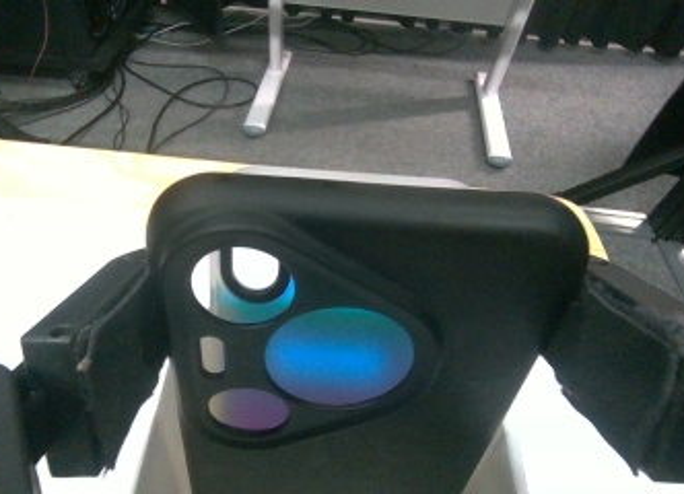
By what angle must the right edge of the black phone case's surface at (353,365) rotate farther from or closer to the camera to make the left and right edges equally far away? turn it closer to the camera by 7 degrees
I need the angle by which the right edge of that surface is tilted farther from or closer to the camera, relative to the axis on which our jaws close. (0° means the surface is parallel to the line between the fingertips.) 0 degrees
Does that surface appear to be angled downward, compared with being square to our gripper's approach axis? yes
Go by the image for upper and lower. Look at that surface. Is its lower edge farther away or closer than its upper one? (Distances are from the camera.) farther away
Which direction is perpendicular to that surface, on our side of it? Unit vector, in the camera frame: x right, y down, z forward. (0.08, 0.47, -0.88)
